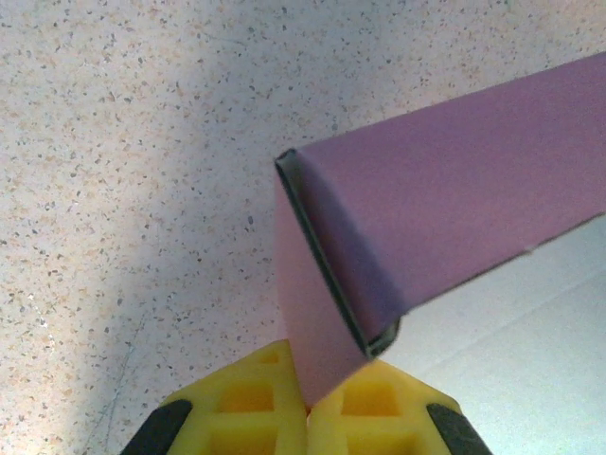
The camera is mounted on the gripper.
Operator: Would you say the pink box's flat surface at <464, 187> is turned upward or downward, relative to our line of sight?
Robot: Up
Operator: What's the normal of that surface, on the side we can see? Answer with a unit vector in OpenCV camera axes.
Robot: (-0.01, -0.59, -0.81)
